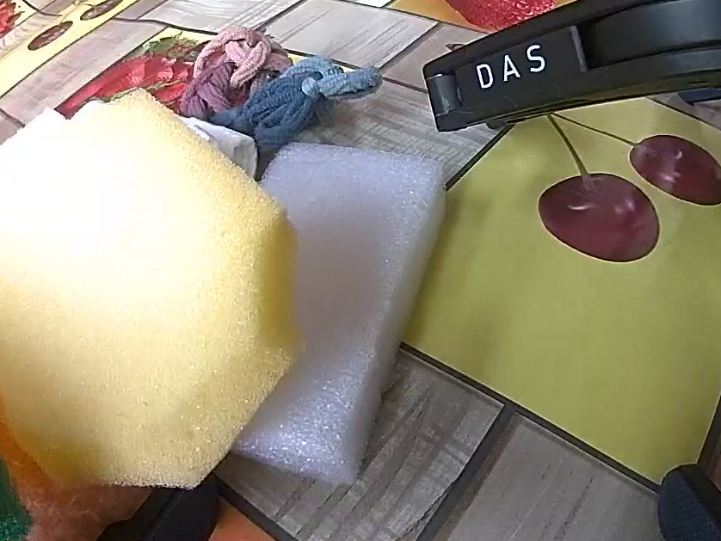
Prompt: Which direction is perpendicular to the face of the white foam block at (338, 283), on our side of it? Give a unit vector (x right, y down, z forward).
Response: (-0.09, -0.59, -0.80)

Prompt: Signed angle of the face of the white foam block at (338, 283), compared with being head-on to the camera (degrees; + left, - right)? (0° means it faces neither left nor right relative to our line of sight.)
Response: 9

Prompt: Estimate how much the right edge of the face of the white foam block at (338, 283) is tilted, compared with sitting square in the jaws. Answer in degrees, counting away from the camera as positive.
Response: 1

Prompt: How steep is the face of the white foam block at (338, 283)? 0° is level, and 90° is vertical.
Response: 3 degrees.

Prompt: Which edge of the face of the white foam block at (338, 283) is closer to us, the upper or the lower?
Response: The lower edge.

